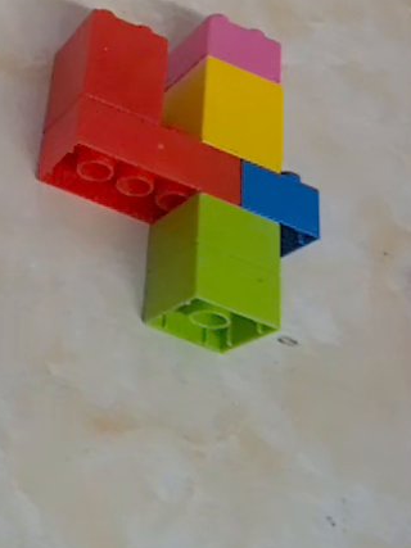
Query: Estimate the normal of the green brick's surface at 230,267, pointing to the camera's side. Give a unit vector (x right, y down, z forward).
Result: [0.56, -0.34, -0.76]
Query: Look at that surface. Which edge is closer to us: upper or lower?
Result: the lower edge
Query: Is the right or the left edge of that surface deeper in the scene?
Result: the right edge
